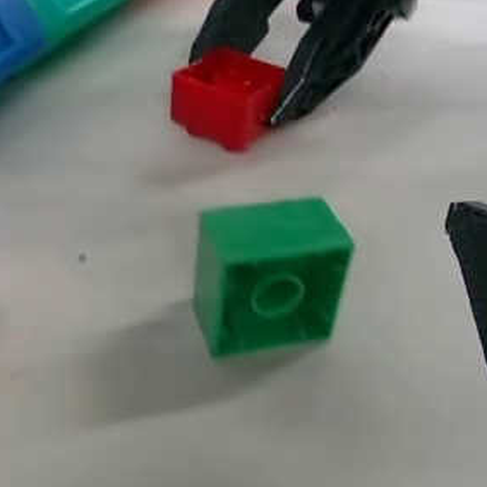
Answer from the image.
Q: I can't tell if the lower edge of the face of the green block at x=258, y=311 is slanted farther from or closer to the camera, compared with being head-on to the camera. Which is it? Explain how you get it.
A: Normal (right, down, forward): (0.31, 0.63, -0.71)
Result: farther from the camera
